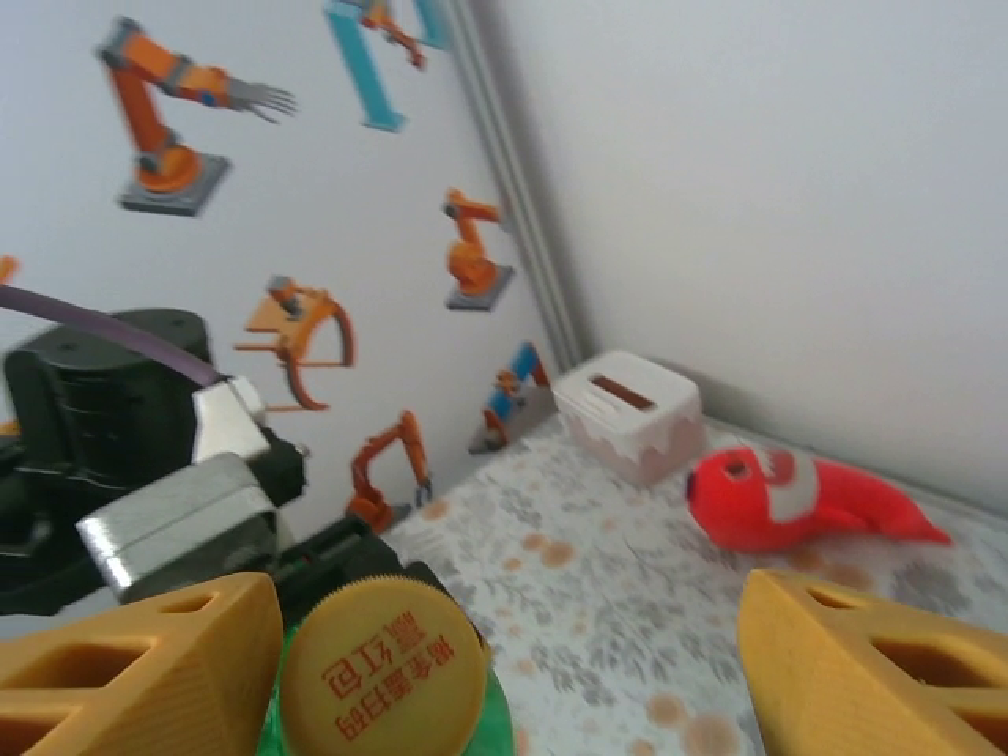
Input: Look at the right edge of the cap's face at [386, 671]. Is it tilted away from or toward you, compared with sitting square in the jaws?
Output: Away
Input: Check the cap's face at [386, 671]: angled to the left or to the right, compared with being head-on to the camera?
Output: Right
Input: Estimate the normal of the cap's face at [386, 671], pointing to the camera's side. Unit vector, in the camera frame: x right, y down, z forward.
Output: x=0.33, y=-0.35, z=-0.87
